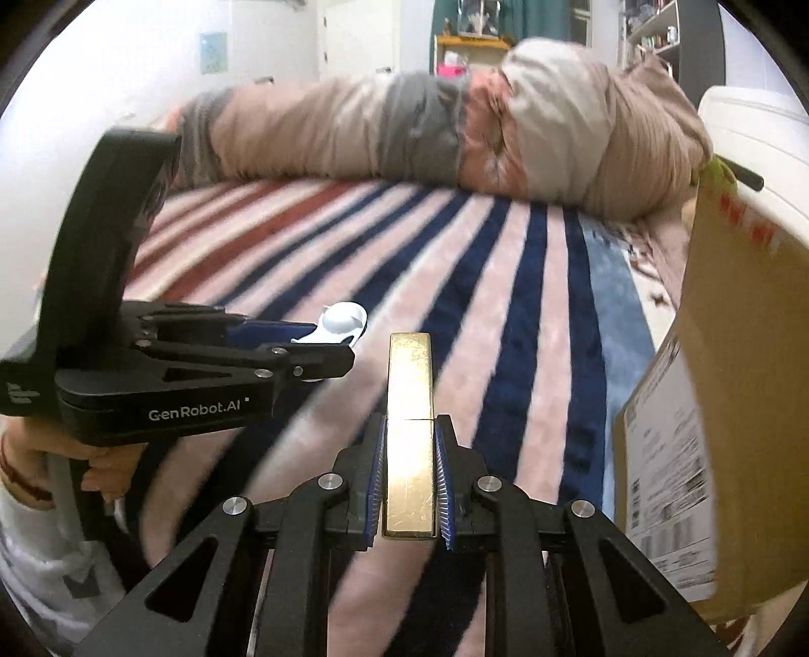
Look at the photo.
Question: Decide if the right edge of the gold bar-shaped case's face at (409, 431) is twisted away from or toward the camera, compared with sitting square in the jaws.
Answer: Toward the camera

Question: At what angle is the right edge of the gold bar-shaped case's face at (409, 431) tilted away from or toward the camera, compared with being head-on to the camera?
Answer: Toward the camera by 8°

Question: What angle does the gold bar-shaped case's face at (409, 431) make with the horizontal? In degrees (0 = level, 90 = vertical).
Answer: 13°

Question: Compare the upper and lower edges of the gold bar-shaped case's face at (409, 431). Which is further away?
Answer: The upper edge

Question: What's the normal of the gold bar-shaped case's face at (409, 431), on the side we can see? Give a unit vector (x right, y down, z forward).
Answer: (-0.14, -0.63, -0.76)

